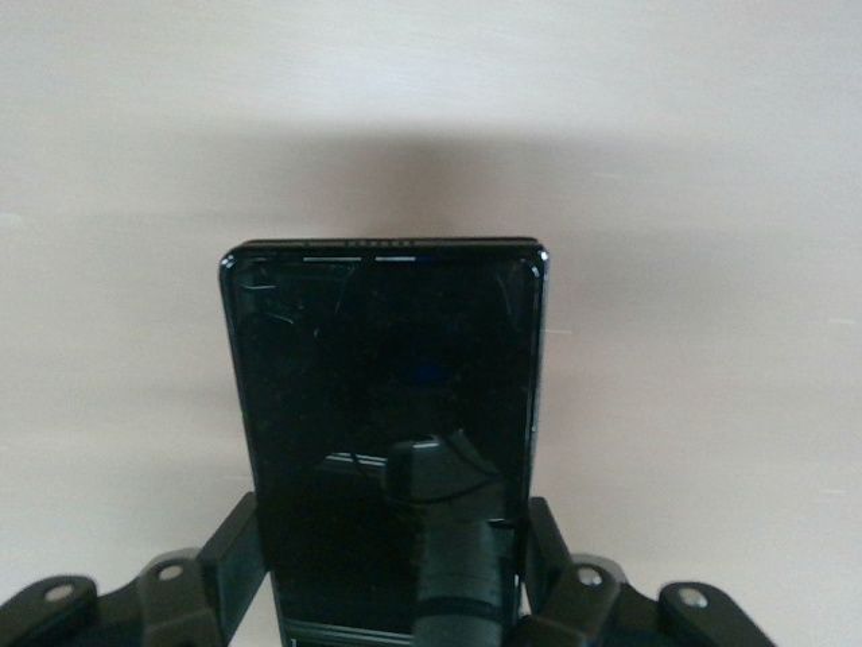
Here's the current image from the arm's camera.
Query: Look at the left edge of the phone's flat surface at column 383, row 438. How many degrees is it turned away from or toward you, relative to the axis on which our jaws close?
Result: 3 degrees away from me
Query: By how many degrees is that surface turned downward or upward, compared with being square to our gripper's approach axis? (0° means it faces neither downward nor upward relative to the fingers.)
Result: 13 degrees downward
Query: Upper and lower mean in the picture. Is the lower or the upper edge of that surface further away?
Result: the lower edge
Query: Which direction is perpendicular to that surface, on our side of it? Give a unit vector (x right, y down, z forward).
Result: (-0.05, 0.33, -0.94)
